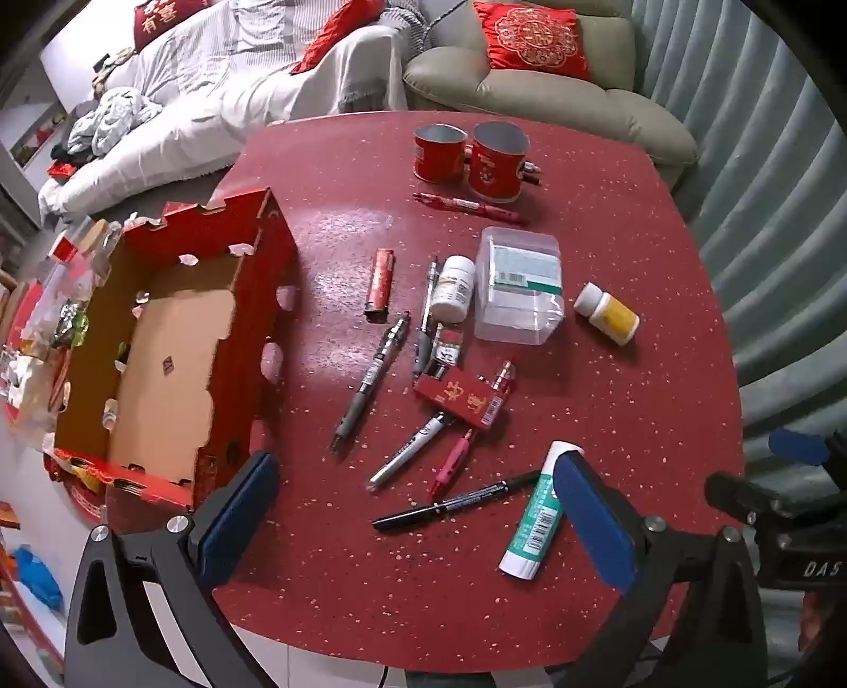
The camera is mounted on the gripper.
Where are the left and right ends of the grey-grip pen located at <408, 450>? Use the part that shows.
<367, 489> and <449, 410>
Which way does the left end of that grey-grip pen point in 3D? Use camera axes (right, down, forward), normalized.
(-0.71, 0.65, -0.26)
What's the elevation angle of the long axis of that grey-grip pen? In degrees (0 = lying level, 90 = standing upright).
1°
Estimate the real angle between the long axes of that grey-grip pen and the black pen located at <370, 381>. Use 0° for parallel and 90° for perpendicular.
21°
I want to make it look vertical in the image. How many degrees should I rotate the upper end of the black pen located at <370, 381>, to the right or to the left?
turn it to the left by 29°
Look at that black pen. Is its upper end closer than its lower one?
nope
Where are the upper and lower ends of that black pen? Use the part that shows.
<408, 311> and <333, 450>
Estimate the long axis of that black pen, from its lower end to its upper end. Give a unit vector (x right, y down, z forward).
(0.41, -0.81, 0.41)
